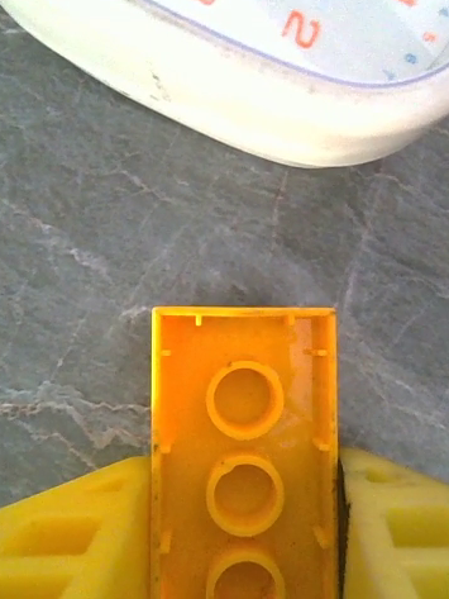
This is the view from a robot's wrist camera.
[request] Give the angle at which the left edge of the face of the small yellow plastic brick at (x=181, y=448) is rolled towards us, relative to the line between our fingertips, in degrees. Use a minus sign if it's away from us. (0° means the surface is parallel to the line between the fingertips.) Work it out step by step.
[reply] Normal (right, down, forward): (0.03, -0.11, -0.99)
Line between the fingertips: (1.00, -0.02, -0.07)
Result: 6
